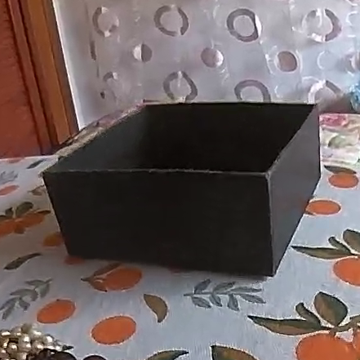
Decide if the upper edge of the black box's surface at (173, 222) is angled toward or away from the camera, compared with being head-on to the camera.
toward the camera
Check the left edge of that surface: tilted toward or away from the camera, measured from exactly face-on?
away from the camera
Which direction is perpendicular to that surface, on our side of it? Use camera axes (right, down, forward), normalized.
(-0.39, 0.42, -0.82)
